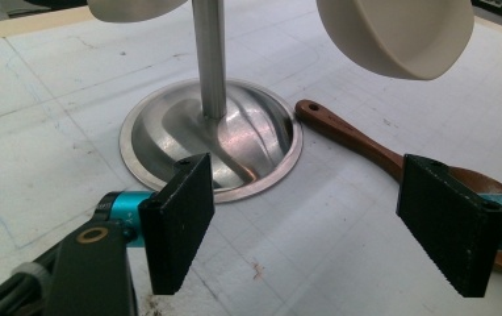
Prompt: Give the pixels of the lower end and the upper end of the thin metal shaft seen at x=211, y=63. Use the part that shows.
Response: x=215, y=119 and x=207, y=0

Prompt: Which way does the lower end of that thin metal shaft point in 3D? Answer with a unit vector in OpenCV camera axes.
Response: [-0.03, 0.69, 0.73]

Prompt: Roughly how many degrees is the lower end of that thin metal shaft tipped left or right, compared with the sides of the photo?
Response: 4° right.

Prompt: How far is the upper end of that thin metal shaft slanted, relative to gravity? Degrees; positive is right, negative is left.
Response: 0

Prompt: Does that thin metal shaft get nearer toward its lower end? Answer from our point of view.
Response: No.

